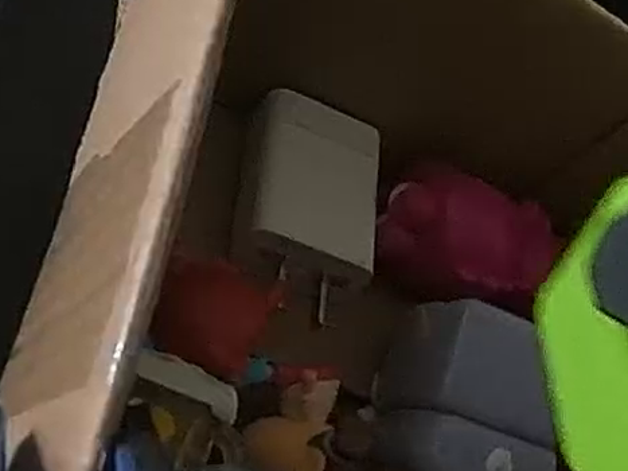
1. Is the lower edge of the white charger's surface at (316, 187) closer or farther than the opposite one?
Closer
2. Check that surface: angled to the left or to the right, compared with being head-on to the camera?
To the right
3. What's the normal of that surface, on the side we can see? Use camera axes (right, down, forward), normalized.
(0.48, -0.40, -0.78)
